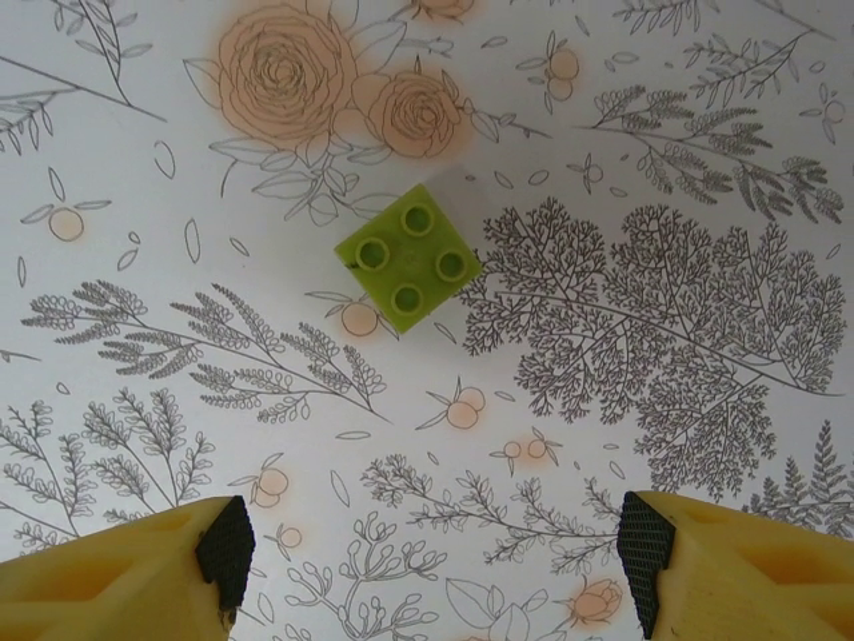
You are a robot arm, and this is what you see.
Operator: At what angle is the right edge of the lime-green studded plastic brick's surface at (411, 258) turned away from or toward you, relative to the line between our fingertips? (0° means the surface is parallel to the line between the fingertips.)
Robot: 7° away from me
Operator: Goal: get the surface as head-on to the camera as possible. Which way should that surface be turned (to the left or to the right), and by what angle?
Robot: turn it 5° to the left
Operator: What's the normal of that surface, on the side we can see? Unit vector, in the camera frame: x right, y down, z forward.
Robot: (0.12, 0.06, -0.99)
